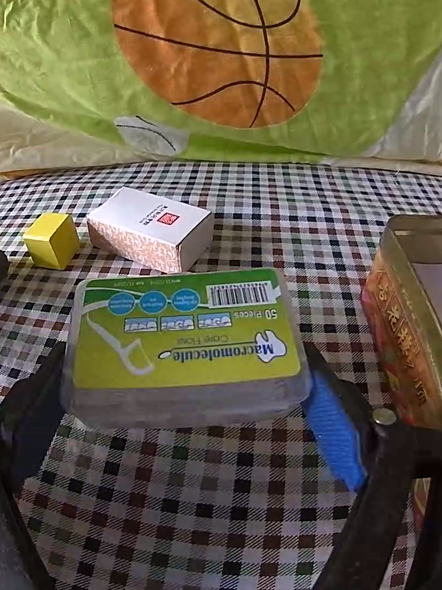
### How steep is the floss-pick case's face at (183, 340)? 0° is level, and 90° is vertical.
6 degrees.

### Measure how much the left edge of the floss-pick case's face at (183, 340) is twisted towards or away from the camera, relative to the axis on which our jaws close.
3 degrees away.

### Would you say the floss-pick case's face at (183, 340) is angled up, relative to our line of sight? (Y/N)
Y

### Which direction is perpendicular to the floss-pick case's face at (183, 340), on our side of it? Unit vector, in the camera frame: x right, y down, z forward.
x=0.04, y=-0.58, z=-0.82

